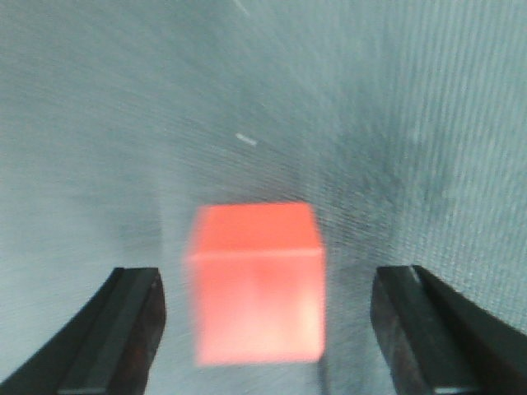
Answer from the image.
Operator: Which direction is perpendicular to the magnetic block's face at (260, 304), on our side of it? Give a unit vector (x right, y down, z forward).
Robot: [0.00, 0.23, -0.97]
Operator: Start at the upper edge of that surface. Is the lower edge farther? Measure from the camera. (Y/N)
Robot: Y
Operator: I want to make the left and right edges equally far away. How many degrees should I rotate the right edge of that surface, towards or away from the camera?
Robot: 0°
